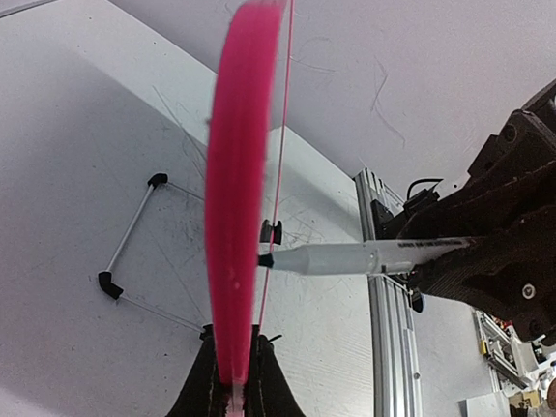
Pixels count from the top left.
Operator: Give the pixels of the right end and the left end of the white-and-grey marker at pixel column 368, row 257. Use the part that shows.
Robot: column 476, row 244 and column 259, row 264
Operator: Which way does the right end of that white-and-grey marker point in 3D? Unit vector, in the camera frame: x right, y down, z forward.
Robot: x=0.95, y=0.01, z=0.30
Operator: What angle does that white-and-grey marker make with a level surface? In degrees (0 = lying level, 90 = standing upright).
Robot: 26 deg
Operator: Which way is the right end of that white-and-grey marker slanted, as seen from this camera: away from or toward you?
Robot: Away
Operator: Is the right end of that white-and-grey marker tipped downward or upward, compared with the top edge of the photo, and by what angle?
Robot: Up by 5 deg
